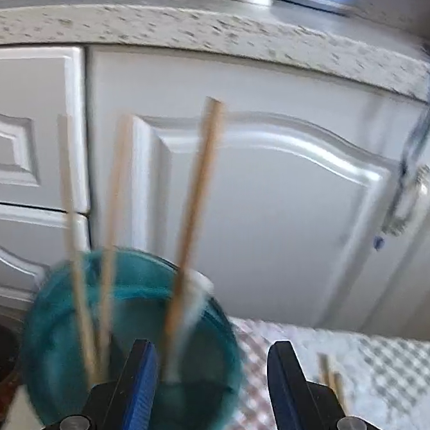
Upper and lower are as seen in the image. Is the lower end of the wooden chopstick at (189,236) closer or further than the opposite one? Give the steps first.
Ends: lower (161,373); upper (218,99)
Axis, upper to lower (right, down, forward): (-0.21, 0.96, 0.19)
Result: Further.

